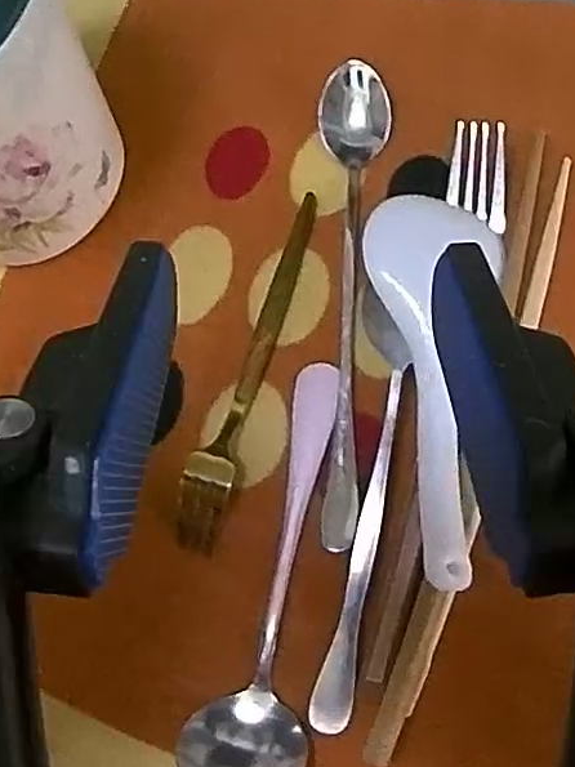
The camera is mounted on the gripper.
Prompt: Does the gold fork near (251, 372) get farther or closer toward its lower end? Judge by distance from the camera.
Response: closer

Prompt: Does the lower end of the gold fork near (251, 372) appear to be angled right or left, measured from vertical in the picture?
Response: left

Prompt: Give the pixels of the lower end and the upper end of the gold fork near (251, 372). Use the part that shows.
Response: (185, 546) and (315, 194)

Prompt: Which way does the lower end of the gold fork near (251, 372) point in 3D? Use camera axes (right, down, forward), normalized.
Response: x=-0.31, y=0.92, z=-0.23

